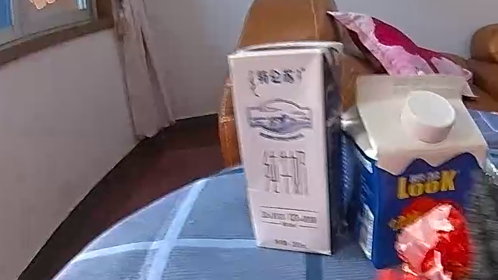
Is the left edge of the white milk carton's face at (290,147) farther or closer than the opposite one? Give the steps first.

Normal (right, down, forward): [-0.43, 0.35, -0.83]
Result: Farther.

